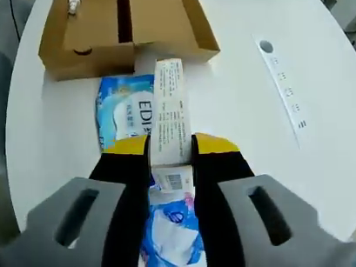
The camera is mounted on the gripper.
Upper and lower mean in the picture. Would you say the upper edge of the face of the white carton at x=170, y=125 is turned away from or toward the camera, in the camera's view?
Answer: away
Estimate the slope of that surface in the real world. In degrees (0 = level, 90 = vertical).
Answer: 24 degrees
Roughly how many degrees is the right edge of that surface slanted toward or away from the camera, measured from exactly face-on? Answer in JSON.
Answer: {"direction": "toward", "degrees": 2}
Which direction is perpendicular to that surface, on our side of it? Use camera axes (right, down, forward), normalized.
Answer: [0.00, -0.53, -0.85]
